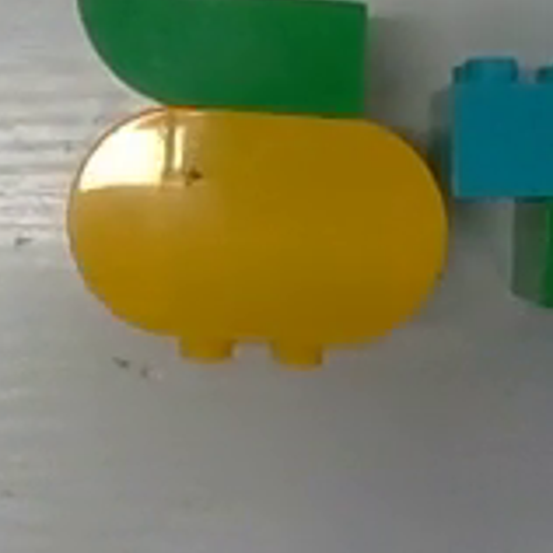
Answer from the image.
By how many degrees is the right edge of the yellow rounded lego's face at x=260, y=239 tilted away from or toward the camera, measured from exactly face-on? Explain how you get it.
Normal (right, down, forward): (0.02, 0.07, -1.00)
Result: 0°

